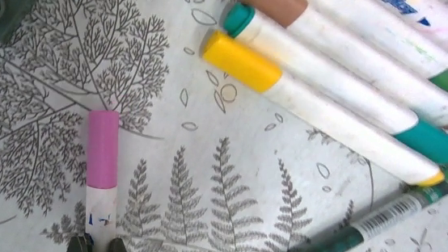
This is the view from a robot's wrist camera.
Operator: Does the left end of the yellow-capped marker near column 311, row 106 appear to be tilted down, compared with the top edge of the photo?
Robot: No
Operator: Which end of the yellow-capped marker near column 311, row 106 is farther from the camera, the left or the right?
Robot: Right
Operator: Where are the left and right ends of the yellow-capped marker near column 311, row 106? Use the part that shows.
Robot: column 207, row 41 and column 438, row 184
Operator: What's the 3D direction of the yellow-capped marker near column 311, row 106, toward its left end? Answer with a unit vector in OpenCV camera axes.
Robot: x=-0.80, y=-0.49, z=-0.36
